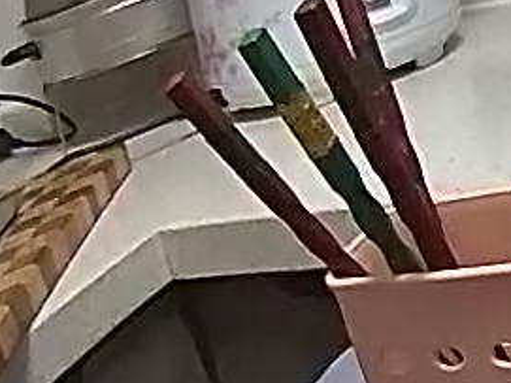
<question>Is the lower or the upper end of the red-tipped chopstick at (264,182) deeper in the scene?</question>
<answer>The lower end.</answer>
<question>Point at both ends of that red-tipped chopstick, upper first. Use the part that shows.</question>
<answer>(174,78) and (358,284)</answer>
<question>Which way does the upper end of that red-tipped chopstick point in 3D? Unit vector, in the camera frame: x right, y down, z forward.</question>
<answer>x=-0.66, y=-0.68, z=-0.31</answer>
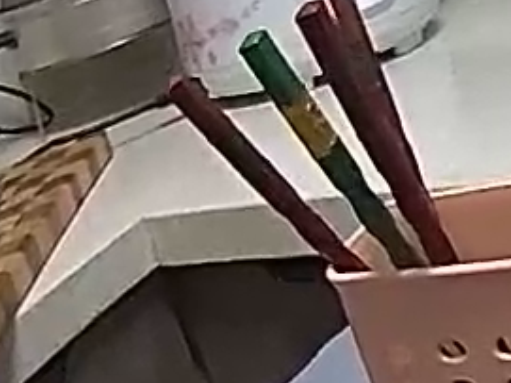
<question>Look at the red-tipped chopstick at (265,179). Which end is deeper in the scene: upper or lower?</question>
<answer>The lower end.</answer>
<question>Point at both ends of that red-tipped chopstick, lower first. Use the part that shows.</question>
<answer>(359,278) and (173,80)</answer>
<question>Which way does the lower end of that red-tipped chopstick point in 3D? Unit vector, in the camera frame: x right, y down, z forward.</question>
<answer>x=0.68, y=0.68, z=0.28</answer>
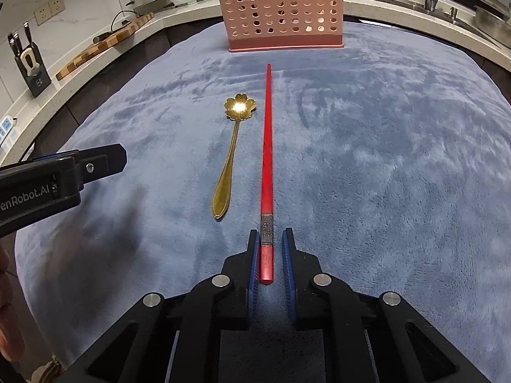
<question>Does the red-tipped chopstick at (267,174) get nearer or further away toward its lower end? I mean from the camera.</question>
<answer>Nearer.</answer>
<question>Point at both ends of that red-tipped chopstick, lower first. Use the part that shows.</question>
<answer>(266,284) and (268,64)</answer>
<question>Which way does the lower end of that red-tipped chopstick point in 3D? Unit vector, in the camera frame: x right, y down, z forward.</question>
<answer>x=-0.04, y=0.83, z=-0.56</answer>
